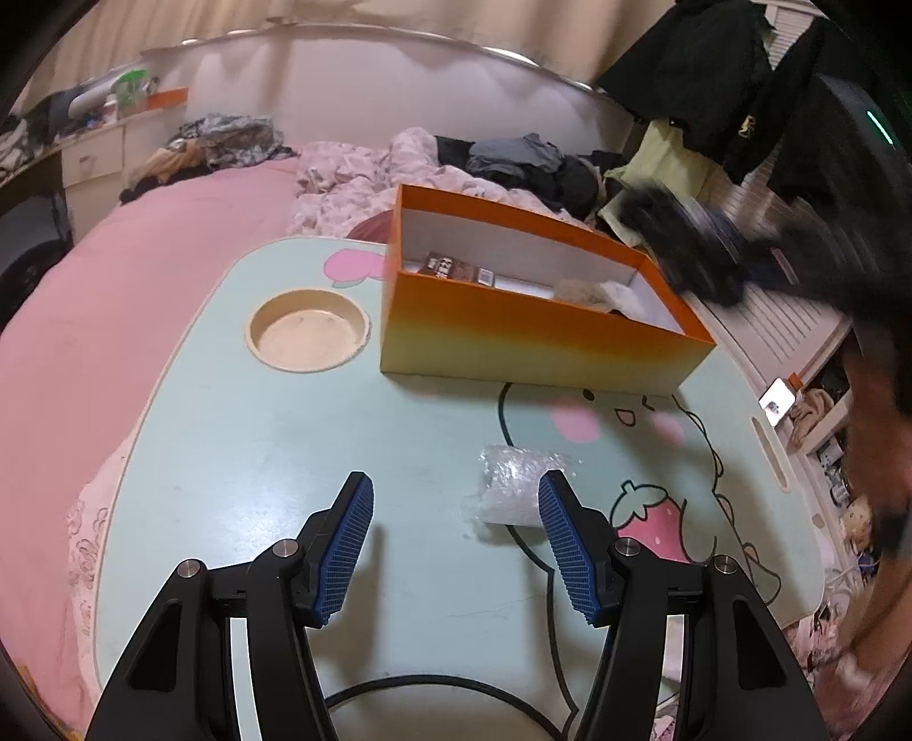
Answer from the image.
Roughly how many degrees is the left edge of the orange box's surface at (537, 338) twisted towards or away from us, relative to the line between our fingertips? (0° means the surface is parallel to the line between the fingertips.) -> 7 degrees towards us
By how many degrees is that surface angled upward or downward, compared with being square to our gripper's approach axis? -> 37 degrees downward
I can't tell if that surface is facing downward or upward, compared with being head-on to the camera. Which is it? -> downward
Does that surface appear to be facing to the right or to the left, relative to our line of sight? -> to the right
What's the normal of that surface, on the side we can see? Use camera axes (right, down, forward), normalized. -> [0.13, 0.76, -0.64]
